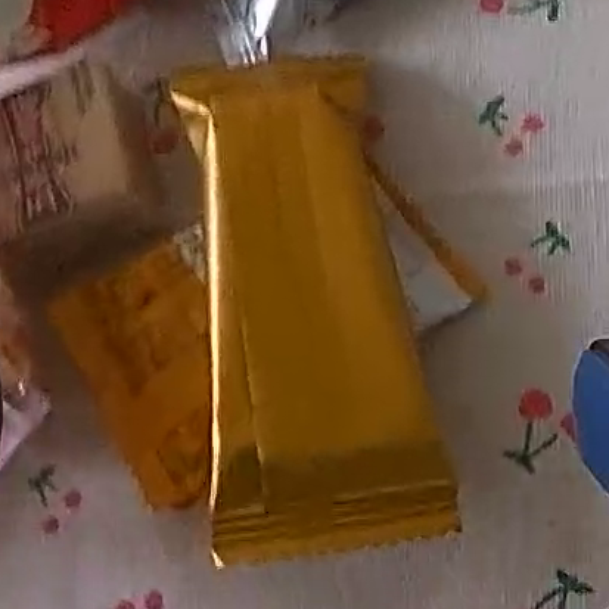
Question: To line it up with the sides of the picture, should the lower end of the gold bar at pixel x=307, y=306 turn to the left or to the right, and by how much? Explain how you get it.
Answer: Ends: lower x=339, y=553; upper x=275, y=58
Result: turn it left by 7 degrees

